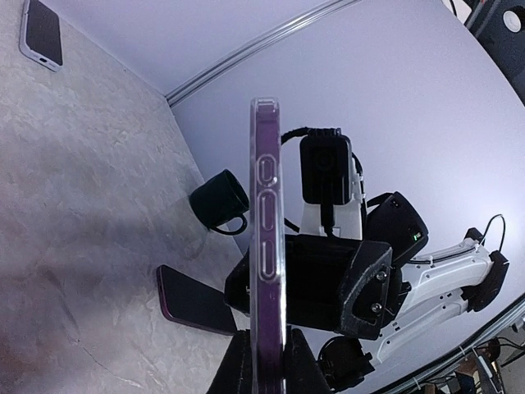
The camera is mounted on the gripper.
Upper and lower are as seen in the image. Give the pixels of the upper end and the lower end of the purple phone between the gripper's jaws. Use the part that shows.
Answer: (266,98) and (268,393)
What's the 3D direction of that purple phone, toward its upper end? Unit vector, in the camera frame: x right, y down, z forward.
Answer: (0.00, -0.95, 0.30)
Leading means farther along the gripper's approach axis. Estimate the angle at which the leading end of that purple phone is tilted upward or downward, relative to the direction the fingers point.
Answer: 47 degrees up
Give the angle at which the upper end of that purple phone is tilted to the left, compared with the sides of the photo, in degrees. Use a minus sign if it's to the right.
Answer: 0
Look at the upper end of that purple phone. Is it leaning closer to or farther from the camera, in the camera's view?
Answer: Farther
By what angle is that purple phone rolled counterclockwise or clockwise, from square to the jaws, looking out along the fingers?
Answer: 1 degree CW
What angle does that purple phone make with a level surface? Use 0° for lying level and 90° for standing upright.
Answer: 26 degrees
